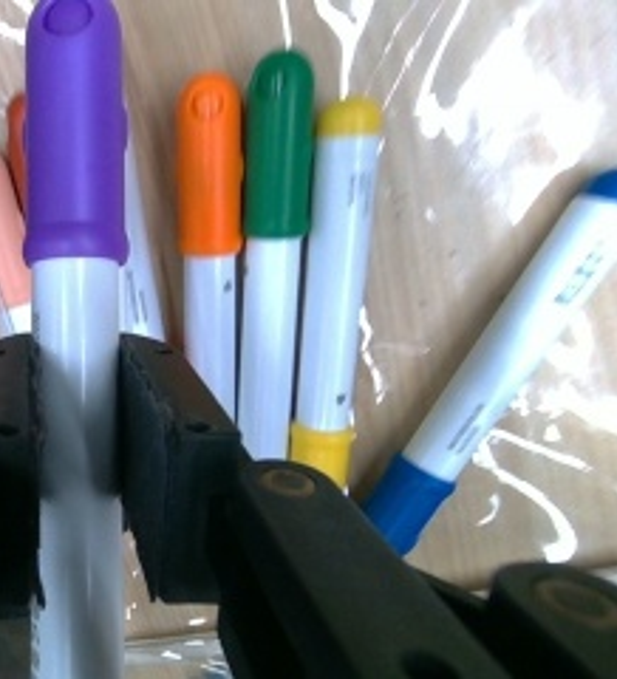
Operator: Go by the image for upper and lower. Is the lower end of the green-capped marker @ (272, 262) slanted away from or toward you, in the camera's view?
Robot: Away.
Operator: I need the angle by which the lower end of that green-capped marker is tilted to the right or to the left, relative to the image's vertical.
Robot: Left by 3°.
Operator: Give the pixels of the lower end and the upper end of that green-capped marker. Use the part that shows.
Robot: (260, 457) and (284, 51)
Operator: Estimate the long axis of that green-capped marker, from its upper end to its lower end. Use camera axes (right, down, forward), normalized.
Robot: (-0.07, 0.96, 0.28)
